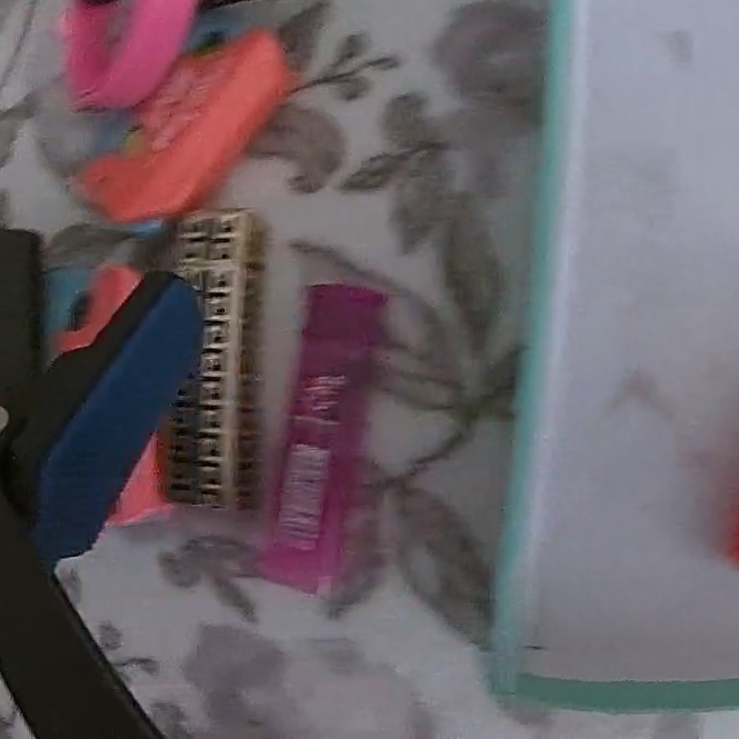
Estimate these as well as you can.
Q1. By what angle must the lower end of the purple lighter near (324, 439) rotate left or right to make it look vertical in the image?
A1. Turn it 9° right.

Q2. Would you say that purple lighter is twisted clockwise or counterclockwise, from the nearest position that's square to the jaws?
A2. Clockwise.

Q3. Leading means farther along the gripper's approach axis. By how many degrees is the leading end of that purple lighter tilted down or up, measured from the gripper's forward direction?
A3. 46° up.

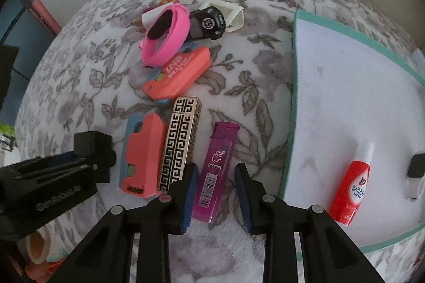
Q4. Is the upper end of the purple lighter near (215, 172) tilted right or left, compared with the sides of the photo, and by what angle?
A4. 16° right.

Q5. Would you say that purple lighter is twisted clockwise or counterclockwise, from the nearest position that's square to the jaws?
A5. Clockwise.

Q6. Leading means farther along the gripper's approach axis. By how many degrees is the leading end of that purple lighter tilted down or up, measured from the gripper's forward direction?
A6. 58° up.

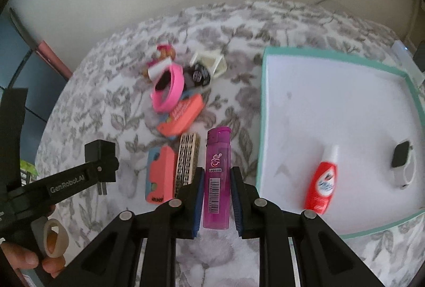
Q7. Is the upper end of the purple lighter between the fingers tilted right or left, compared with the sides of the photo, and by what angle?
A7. 2° right.

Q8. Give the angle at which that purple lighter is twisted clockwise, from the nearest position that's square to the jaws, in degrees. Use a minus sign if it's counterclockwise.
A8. 3

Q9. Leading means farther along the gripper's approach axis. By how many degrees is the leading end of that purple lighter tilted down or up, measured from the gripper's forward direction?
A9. 54° up.

